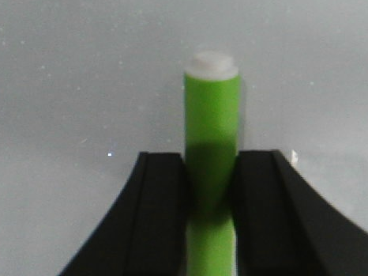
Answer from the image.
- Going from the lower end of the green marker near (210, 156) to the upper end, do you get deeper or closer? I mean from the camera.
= Closer
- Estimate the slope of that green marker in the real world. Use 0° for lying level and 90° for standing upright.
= 5°
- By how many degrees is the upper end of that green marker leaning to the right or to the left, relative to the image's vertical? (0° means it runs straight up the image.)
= 0°
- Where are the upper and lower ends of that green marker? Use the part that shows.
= (209, 51) and (211, 275)
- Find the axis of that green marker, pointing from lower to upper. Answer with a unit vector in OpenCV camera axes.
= x=-0.03, y=-0.88, z=-0.48
